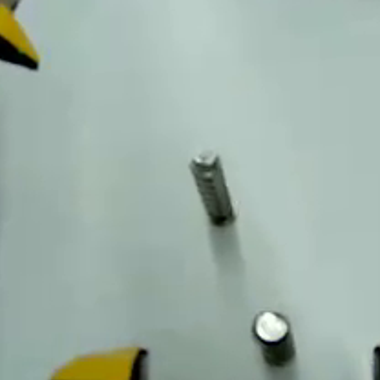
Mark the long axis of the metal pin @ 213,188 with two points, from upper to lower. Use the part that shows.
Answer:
201,152 and 225,223
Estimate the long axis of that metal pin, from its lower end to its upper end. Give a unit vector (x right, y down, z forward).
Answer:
[-0.23, -0.56, -0.79]
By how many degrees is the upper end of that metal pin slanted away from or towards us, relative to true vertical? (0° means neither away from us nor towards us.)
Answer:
1° away from us
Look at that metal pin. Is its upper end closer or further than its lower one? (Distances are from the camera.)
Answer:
closer
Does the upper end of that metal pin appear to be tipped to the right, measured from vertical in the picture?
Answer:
no
